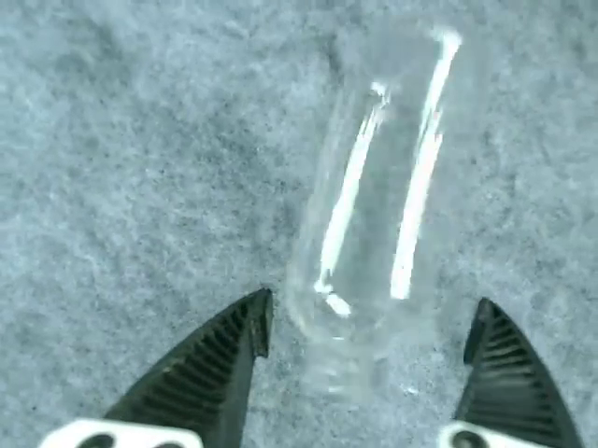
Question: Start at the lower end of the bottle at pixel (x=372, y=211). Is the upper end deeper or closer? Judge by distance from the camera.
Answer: deeper

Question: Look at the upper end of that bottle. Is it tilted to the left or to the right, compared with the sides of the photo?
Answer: to the right

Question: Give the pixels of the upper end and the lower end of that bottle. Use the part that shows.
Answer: (x=416, y=18) and (x=330, y=393)

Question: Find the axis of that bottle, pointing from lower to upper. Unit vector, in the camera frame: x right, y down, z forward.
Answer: x=0.24, y=-0.96, z=0.11

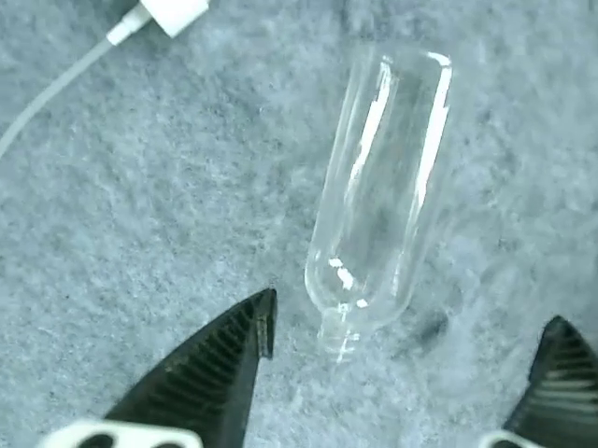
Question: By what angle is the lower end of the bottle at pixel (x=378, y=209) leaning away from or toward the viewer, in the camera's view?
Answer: away from the viewer by 10°

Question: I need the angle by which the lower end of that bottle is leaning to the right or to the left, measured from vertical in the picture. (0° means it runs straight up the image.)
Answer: to the left by 12°

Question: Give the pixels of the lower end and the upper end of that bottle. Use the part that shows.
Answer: (x=346, y=362) and (x=412, y=48)

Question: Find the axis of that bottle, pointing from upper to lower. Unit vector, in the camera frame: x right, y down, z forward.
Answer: x=-0.16, y=0.96, z=0.22

